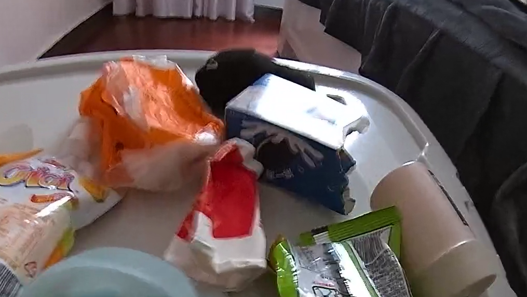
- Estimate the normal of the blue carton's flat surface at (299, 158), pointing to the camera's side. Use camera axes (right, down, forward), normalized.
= [-0.40, 0.50, -0.77]
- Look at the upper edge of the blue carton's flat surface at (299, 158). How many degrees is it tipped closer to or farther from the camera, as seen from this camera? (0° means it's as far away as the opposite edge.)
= Closer by 33 degrees
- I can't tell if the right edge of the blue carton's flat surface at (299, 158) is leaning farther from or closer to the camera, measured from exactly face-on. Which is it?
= Closer
